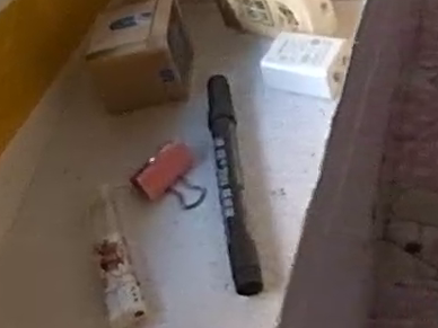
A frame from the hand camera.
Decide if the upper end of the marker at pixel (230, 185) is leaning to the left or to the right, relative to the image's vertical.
left
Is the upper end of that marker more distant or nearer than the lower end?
more distant
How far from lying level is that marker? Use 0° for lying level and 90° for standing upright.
1 degree
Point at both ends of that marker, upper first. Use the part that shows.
(217, 74) and (249, 295)
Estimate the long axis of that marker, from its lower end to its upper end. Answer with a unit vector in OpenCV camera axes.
(-0.10, -0.75, 0.65)
